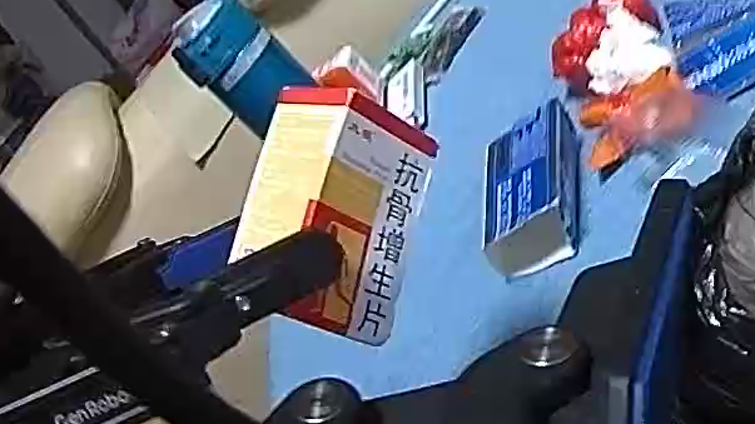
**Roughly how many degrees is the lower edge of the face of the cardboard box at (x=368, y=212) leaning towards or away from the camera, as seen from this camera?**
away by 7 deg

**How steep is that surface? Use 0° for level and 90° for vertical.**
79 deg

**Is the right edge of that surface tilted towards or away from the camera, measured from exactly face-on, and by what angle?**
away by 39 deg

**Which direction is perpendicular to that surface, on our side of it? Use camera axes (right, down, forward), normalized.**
(0.63, 0.10, -0.77)

